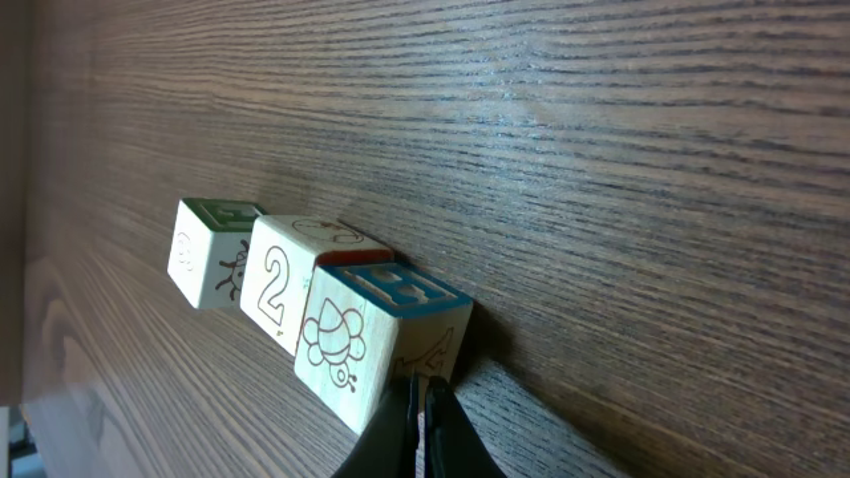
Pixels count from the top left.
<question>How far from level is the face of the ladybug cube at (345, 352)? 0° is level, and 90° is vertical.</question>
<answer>2°</answer>
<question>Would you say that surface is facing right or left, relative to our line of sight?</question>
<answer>left</answer>
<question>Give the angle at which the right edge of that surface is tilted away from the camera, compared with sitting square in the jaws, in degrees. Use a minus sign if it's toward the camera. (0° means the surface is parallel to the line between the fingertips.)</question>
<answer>-39</answer>
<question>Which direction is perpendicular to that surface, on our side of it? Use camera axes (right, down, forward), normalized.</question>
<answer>(-0.62, -0.02, -0.78)</answer>
